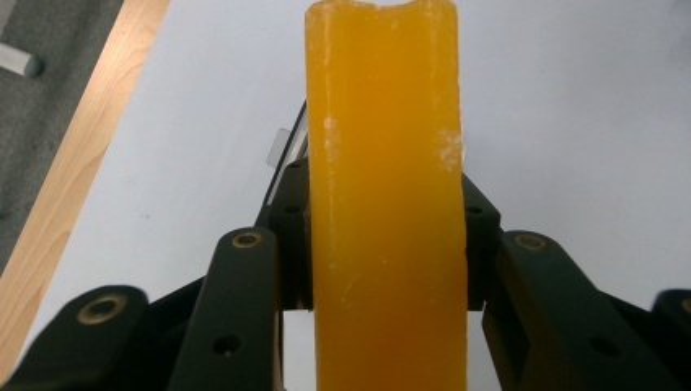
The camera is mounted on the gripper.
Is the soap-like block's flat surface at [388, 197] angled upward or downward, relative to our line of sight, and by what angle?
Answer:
0 deg
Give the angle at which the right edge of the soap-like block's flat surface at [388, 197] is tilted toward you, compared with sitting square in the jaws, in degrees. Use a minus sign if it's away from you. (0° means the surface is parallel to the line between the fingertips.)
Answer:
-2
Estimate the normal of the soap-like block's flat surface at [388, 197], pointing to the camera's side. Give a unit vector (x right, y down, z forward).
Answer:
x=0.03, y=-0.01, z=-1.00
